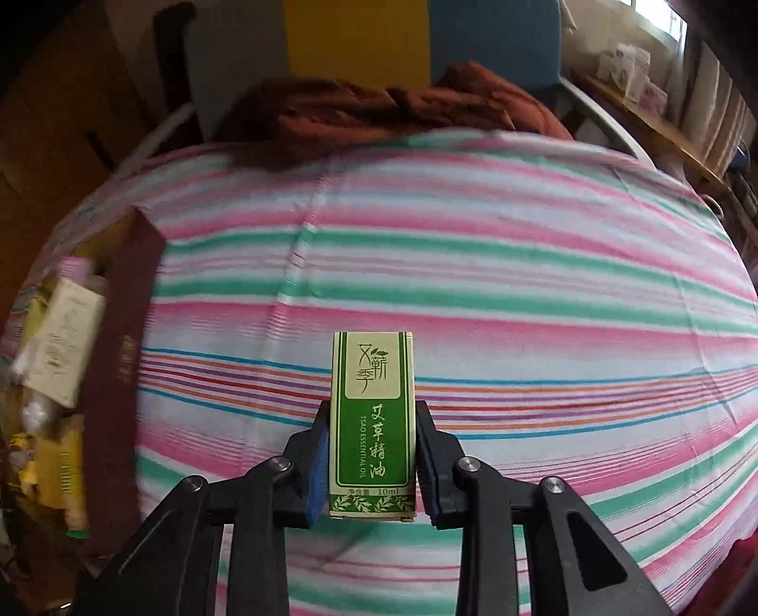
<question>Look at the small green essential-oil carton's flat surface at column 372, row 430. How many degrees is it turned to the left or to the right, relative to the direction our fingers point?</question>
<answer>to the left by 5°</answer>
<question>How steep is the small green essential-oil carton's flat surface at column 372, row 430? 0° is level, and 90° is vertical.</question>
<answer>1°</answer>
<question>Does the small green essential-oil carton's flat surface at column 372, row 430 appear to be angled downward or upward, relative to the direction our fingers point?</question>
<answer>upward</answer>
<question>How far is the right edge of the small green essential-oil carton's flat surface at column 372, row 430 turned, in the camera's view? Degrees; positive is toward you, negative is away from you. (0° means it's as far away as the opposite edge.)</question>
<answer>4</answer>
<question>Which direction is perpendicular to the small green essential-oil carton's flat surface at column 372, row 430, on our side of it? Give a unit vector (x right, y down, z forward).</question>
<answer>[-0.05, -0.51, -0.86]</answer>
